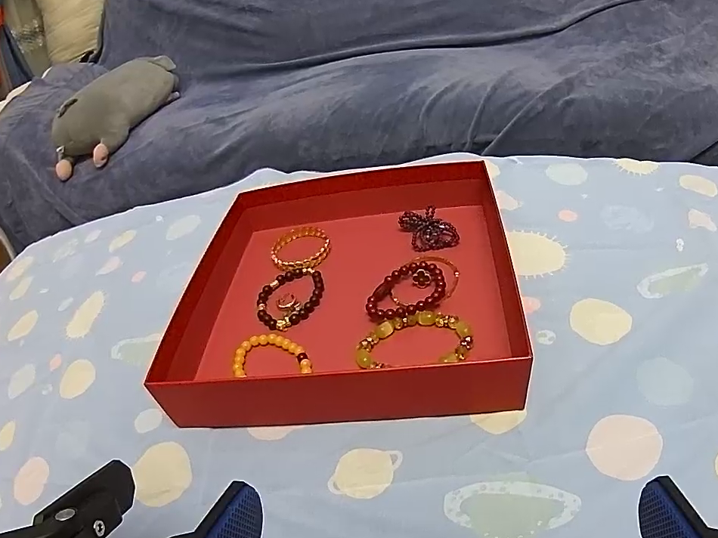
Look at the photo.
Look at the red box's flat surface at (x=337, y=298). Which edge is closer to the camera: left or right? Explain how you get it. Normal (right, down, forward): (-0.19, -0.77, -0.61)
Result: The right edge.
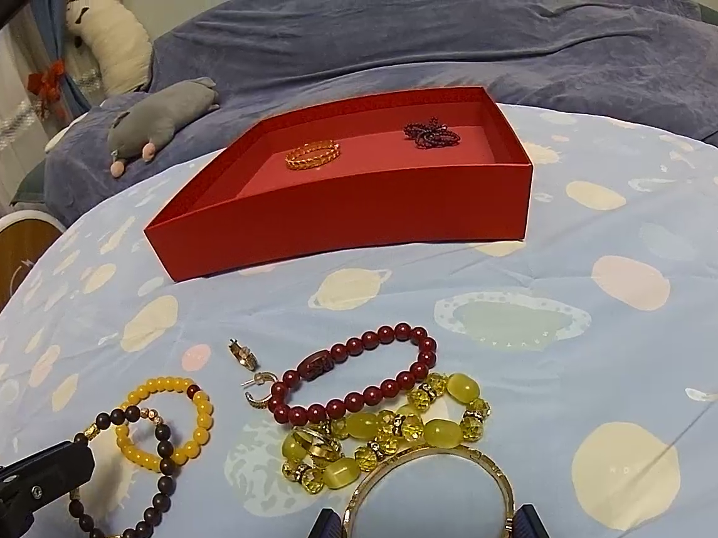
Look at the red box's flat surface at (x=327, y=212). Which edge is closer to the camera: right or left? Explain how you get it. Normal (right, down, forward): (-0.13, 0.62, -0.77)
Result: The right edge.
